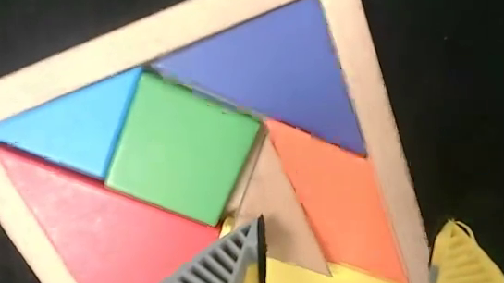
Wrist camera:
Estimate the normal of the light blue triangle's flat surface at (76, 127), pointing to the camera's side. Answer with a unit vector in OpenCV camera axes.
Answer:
x=0.00, y=0.22, z=-0.97
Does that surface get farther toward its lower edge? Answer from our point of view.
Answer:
yes
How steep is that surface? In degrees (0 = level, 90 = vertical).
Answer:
1 deg
